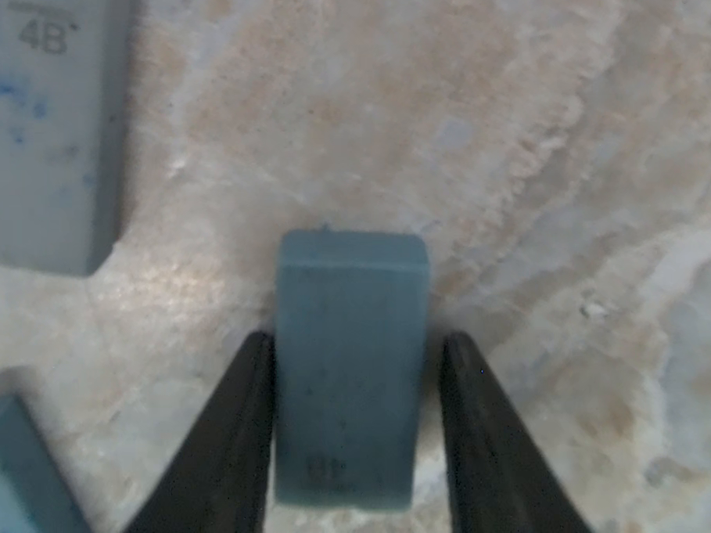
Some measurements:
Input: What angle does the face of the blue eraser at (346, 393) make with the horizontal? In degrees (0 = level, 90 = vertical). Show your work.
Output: Normal (right, down, forward): [0.01, 0.46, -0.89]
Up: [-0.03, 0.51, -0.86]
Result: 4 degrees.
